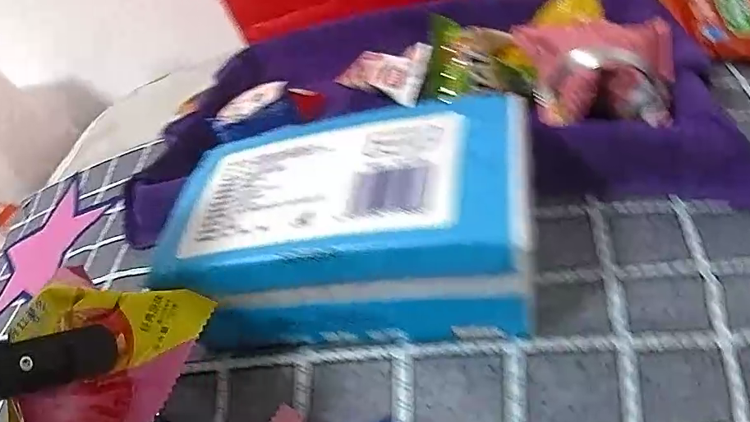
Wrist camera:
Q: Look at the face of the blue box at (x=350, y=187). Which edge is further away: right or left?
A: Left
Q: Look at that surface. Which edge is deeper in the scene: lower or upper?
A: Upper
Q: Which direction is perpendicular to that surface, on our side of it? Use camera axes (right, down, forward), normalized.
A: [-0.31, -0.68, -0.67]
